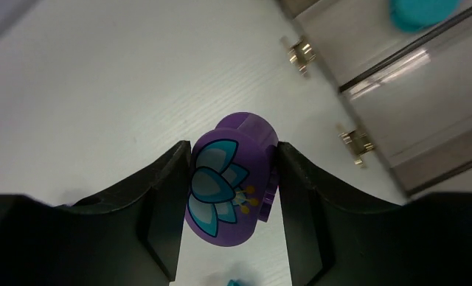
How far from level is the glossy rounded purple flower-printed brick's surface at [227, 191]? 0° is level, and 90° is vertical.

11 degrees.

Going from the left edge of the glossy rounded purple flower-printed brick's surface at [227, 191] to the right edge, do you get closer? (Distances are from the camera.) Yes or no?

Yes.

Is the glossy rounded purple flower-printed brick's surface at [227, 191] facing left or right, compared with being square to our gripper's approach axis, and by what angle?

19 degrees left.

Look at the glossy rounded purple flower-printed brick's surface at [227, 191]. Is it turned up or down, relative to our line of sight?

Down.

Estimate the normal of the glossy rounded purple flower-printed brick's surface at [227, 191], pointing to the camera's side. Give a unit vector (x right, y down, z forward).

[-0.27, 0.32, -0.91]

